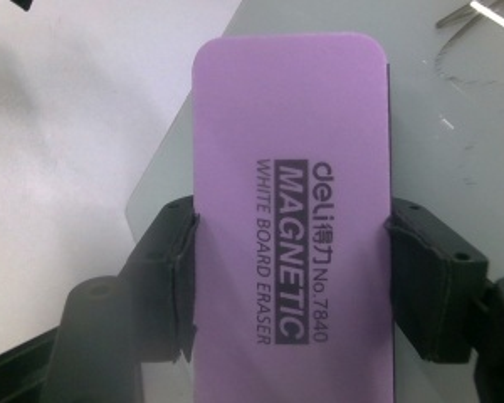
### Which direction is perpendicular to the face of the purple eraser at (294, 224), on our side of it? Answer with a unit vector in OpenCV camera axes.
x=-0.12, y=-0.02, z=-0.99

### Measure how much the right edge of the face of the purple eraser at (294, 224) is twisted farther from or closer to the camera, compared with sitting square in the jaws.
closer by 7 deg

